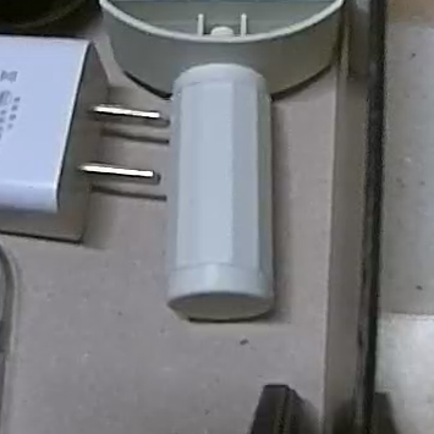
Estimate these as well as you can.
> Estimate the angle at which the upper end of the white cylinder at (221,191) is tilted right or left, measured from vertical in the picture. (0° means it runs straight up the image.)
right by 3°
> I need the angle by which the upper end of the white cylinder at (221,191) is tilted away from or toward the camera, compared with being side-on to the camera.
away by 22°
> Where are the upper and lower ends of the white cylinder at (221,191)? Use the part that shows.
(229,62) and (214,320)
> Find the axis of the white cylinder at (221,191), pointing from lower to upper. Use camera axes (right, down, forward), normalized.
[0.05, -0.94, 0.34]
